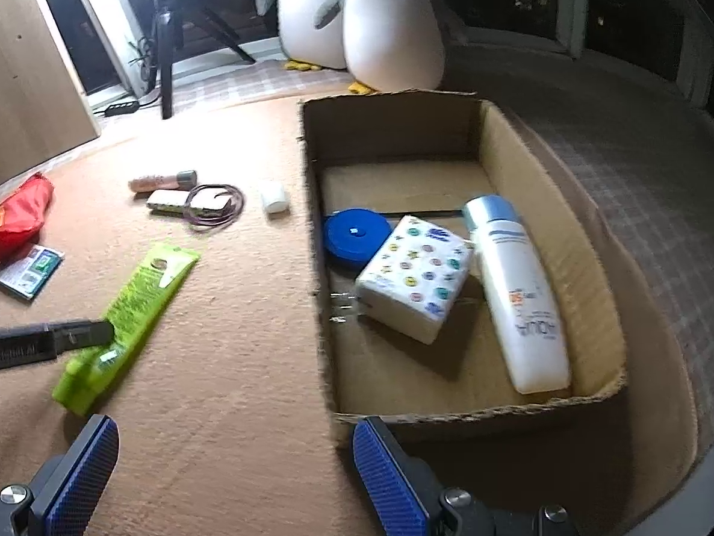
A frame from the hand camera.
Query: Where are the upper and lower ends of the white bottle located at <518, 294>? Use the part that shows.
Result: <483, 195> and <541, 397>
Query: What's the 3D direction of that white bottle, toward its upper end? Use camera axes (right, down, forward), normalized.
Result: [-0.04, -0.78, 0.62]
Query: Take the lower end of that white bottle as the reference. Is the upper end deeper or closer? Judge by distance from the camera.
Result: deeper
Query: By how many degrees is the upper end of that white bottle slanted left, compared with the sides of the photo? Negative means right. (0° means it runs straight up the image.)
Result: 16
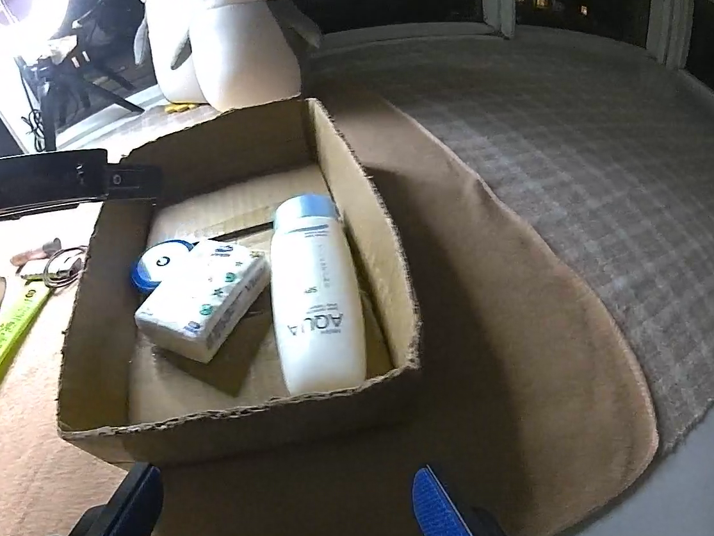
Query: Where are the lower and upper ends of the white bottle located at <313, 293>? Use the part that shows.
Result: <323, 391> and <303, 194>
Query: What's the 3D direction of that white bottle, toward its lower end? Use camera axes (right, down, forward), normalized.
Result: [0.14, 0.72, -0.68]
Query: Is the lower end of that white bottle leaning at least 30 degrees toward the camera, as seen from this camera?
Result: yep
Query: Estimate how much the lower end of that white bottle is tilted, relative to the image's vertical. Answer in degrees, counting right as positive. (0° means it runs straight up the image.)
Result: 6
